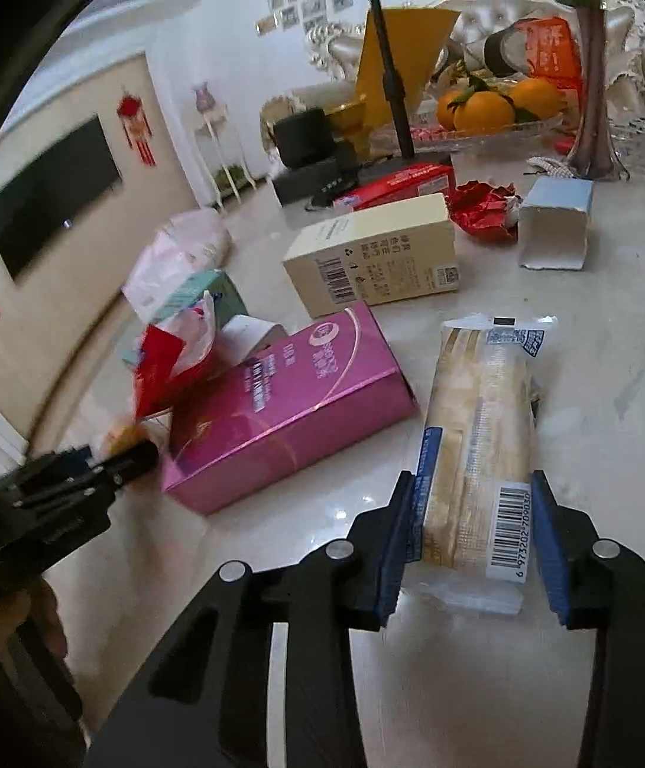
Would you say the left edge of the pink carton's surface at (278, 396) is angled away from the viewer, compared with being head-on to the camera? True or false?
True
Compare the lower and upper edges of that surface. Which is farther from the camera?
Upper
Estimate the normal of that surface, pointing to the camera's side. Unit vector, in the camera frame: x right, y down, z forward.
(-0.40, -0.59, -0.70)
